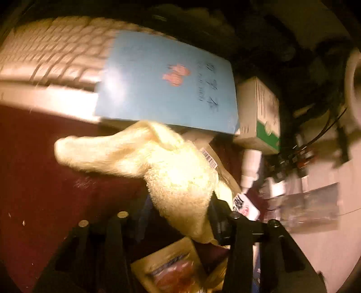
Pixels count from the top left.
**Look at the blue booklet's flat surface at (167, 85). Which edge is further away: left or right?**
right

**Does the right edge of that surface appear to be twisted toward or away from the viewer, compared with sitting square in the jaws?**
away

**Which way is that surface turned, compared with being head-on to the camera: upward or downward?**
up

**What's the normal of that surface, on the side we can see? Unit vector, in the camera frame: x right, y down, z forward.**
[0.41, -0.10, -0.91]

